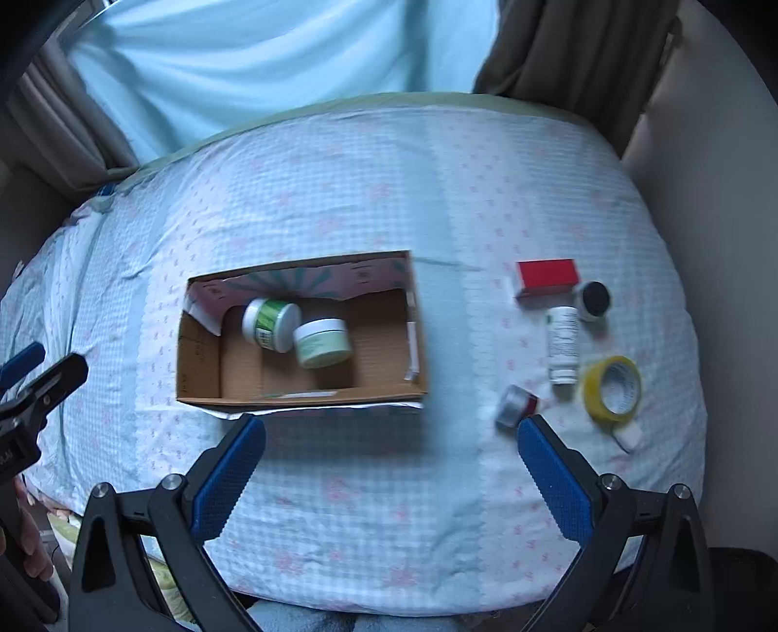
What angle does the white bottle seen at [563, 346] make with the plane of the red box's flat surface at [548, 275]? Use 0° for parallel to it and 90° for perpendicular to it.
5°

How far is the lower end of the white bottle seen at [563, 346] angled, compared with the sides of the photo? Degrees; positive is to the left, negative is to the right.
-1

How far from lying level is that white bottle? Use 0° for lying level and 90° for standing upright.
9°

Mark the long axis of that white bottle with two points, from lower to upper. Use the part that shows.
[563, 387] and [562, 306]

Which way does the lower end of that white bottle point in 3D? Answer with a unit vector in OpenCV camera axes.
[-0.02, 0.99, -0.14]

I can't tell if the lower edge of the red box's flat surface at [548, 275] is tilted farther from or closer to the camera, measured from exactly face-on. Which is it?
Closer to the camera

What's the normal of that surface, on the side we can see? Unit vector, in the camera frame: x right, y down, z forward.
[-0.08, -0.22, -0.97]

